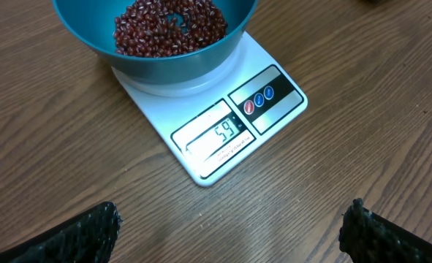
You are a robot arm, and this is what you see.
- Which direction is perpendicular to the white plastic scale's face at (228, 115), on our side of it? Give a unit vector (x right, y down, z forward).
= x=0.06, y=-0.28, z=-0.96
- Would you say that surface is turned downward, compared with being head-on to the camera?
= No
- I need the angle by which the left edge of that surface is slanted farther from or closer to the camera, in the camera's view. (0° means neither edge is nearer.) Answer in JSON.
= {"direction": "closer", "degrees": 6}
